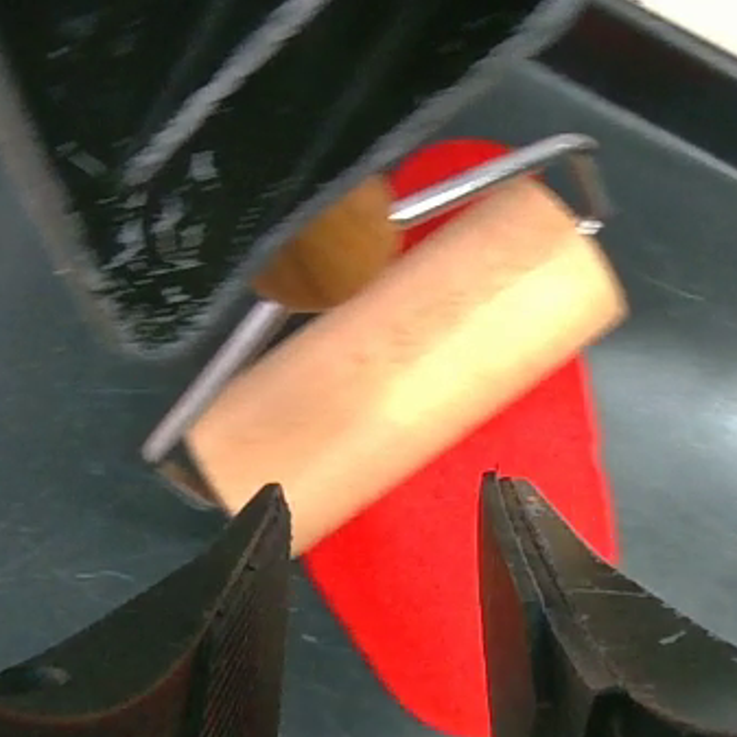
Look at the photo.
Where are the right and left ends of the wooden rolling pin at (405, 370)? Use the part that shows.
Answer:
(587, 232) and (223, 507)
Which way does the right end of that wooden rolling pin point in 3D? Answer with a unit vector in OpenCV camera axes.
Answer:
(0.79, -0.59, 0.15)
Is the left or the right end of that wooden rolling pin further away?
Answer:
Right
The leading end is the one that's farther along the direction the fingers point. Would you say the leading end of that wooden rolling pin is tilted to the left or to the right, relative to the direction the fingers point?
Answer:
Right
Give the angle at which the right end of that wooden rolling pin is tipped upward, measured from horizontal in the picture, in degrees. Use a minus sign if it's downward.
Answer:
37
